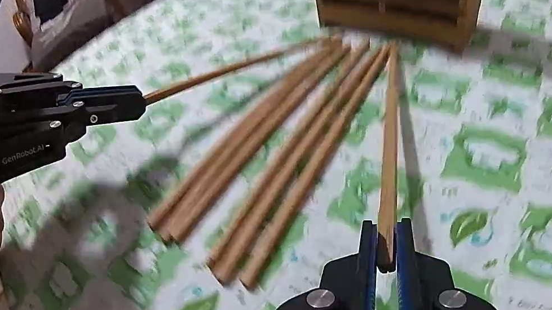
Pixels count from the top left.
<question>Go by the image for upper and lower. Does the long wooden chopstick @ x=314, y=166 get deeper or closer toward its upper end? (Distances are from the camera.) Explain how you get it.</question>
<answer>Ends: upper x=389, y=50; lower x=244, y=285
Axis, lower to upper (right, down, forward): x=0.51, y=-0.69, z=0.51
Result: Deeper</answer>
